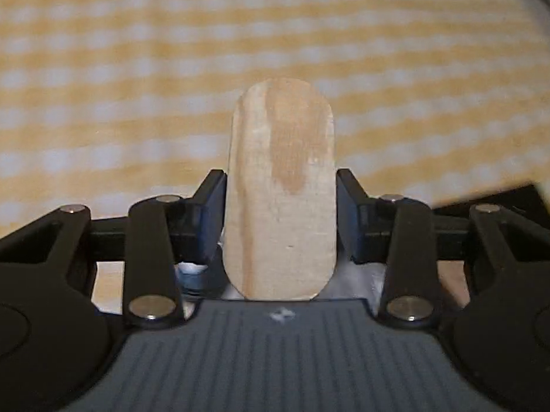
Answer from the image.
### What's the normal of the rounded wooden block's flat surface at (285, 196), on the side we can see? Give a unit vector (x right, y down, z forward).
[-0.01, -0.24, -0.97]

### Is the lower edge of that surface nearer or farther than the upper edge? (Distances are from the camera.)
nearer

